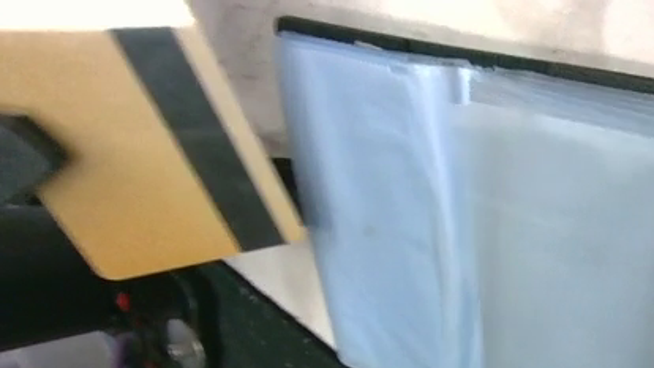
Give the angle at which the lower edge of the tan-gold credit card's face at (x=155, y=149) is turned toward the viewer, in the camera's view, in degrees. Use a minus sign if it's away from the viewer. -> -20
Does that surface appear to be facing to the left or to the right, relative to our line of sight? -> left
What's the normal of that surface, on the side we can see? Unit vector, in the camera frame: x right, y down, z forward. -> (-0.16, 0.34, -0.93)
